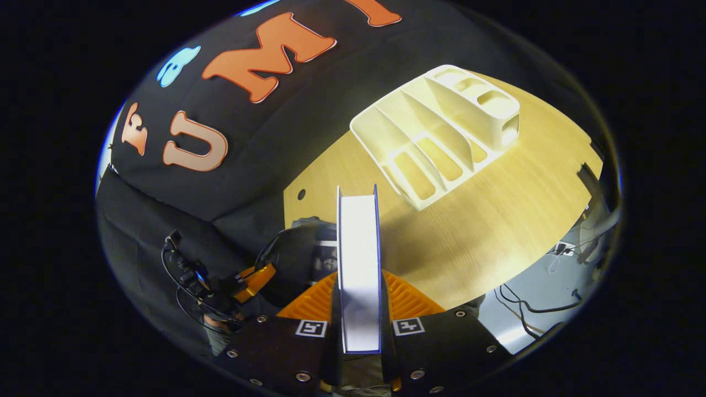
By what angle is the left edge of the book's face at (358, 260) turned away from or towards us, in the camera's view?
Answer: 3 degrees away.
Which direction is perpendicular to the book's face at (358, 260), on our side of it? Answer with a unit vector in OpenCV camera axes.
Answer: (-0.08, -0.40, -0.92)
